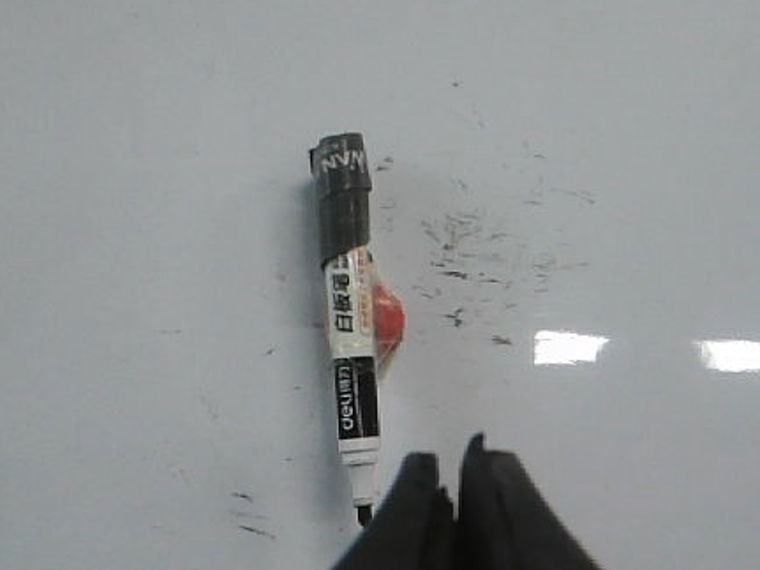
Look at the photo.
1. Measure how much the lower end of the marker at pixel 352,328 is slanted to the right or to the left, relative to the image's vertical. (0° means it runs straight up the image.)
Right by 4 deg.
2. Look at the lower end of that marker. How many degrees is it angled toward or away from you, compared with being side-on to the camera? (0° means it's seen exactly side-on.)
Toward by 3 deg.
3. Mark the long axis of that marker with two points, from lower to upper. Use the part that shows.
364,524 and 339,133
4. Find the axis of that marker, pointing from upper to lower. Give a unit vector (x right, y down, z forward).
(0.06, 0.99, -0.11)
